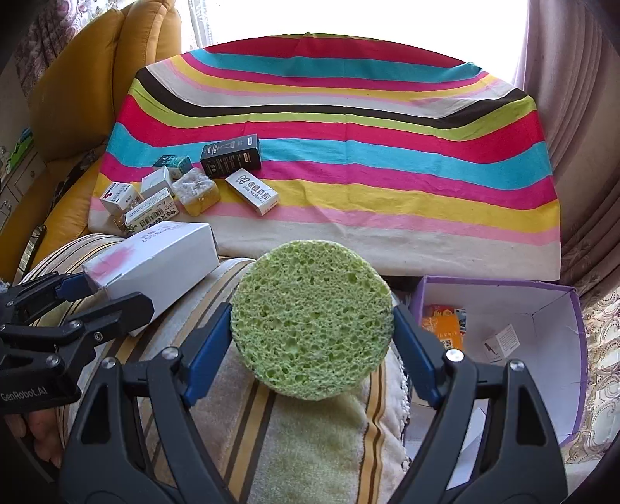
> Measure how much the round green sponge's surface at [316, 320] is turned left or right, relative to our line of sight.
2° right
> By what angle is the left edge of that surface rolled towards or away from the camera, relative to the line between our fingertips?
1° towards the camera
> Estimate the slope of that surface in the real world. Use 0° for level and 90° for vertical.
13°
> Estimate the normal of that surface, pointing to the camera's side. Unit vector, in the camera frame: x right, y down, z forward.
(0.01, -0.32, -0.95)
